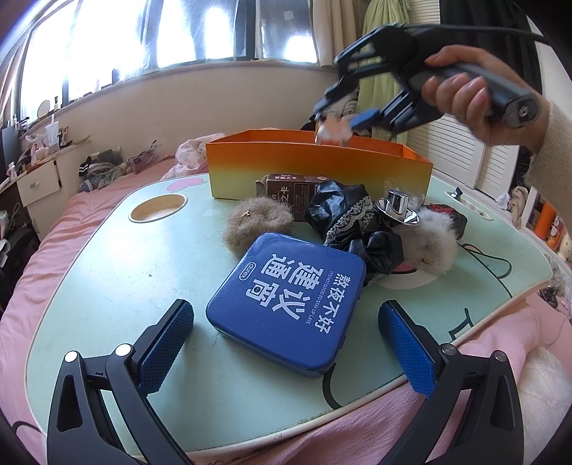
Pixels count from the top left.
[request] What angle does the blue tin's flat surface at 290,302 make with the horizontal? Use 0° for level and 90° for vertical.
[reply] 17 degrees.
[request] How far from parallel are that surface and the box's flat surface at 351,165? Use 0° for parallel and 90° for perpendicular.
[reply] 76 degrees.
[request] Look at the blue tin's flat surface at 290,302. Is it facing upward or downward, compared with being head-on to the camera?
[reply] Up.
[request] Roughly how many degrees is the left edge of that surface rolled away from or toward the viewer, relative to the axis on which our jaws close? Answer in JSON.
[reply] {"direction": "away", "degrees": 7}
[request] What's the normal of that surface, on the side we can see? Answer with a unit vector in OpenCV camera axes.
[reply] x=-0.10, y=-0.67, z=-0.73
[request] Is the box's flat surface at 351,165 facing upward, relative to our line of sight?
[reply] Nope.
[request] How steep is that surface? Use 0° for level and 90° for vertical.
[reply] 88 degrees.
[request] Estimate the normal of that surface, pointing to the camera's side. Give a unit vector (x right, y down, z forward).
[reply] x=-0.04, y=0.55, z=-0.83
